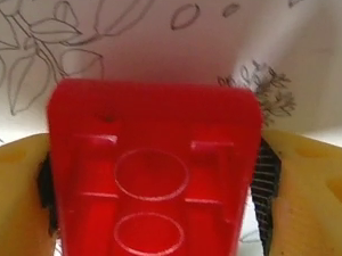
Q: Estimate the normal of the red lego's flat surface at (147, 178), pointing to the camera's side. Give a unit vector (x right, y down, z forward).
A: (0.00, 0.63, -0.78)
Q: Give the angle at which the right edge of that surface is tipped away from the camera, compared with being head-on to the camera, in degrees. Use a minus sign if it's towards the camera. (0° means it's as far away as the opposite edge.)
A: -4
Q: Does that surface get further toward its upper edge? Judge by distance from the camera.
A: No.
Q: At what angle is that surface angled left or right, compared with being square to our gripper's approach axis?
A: 2° left.
